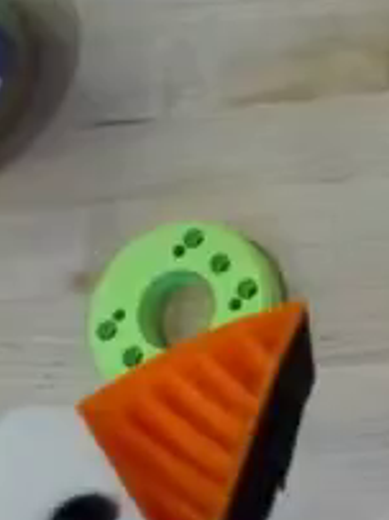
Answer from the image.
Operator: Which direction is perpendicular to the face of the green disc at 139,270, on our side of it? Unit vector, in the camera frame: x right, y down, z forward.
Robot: x=-0.44, y=-0.26, z=-0.86
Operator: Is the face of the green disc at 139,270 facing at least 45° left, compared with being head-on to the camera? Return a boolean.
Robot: False
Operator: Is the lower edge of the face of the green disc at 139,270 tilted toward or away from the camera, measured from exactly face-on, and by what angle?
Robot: Toward by 16°
